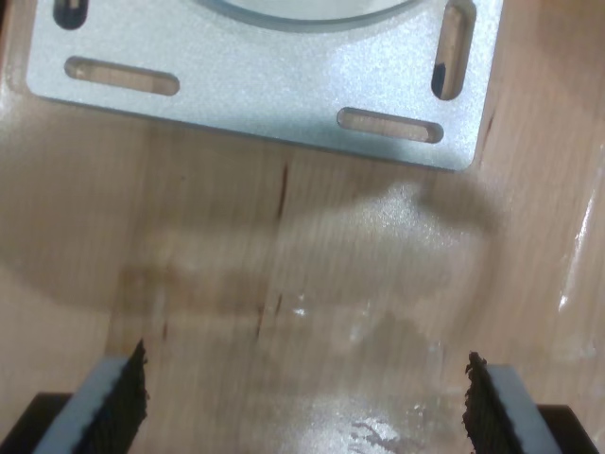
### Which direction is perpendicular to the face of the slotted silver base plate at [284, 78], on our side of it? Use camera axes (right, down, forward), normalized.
[0.06, 0.13, -0.99]

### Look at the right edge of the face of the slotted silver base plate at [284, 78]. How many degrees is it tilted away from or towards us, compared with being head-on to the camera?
2 degrees away from us

